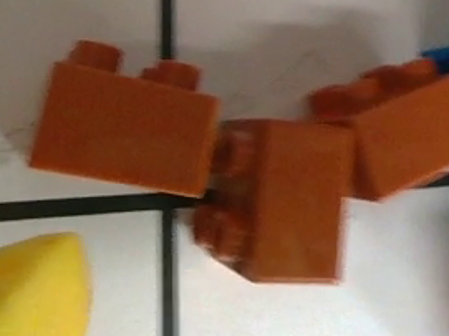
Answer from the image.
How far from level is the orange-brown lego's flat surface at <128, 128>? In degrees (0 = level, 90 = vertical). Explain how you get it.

Normal (right, down, forward): [0.29, 0.01, -0.96]
Up: [0.30, 0.05, -0.95]
Result: 2 degrees

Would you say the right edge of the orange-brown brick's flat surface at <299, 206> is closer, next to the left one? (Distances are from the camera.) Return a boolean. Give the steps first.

Normal (right, down, forward): [0.25, 0.06, -0.97]
Result: false

